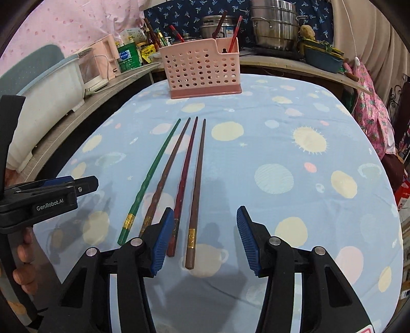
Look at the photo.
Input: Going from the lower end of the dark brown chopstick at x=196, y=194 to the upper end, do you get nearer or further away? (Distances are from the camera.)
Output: Further away
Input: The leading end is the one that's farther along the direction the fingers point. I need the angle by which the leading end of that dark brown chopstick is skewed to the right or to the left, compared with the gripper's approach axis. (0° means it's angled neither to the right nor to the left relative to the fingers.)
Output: 4 deg right
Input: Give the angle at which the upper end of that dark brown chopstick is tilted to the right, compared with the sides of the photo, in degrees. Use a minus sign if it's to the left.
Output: 6
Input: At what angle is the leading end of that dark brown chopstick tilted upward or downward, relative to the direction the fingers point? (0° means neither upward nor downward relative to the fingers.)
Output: 34 deg up
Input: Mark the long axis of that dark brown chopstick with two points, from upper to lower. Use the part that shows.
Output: x=204, y=119 and x=189, y=269
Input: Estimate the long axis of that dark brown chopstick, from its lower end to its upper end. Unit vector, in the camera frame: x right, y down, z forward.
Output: [0.06, -0.73, 0.68]
